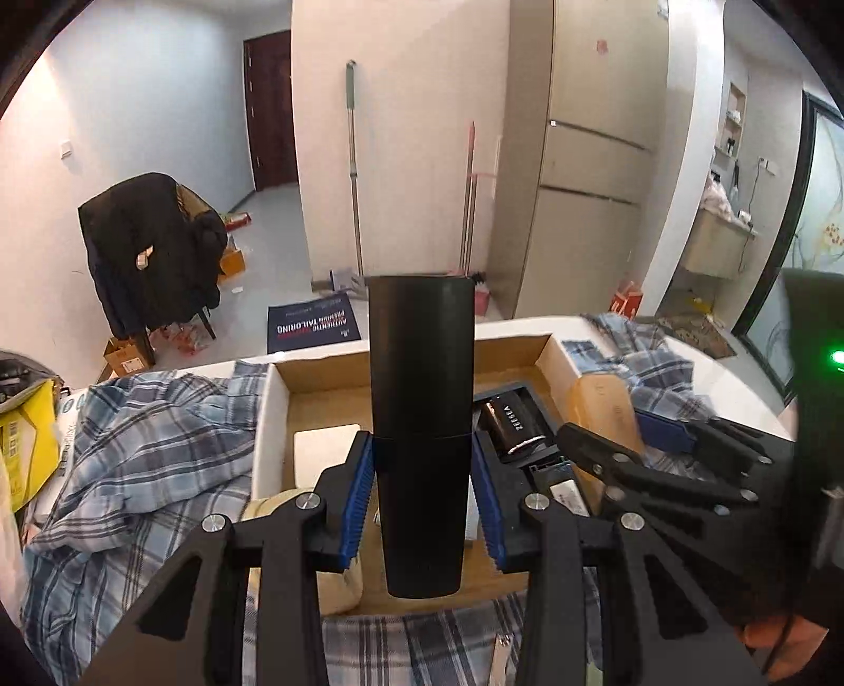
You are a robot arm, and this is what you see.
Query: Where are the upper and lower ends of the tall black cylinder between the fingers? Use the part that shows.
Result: (424, 274) and (420, 599)
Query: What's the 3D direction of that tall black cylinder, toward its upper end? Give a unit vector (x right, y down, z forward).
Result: (0.01, -1.00, -0.02)
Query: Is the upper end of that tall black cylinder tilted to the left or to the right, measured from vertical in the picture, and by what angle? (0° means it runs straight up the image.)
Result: Right by 1 degree.
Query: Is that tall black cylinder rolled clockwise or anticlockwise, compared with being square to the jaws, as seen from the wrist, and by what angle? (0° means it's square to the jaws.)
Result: 0 degrees.
